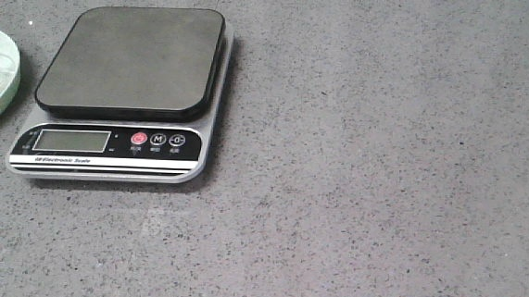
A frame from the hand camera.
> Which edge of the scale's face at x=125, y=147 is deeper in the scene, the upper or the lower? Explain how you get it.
Normal (right, down, forward): x=-0.07, y=-0.61, z=-0.79
Result: The upper edge.
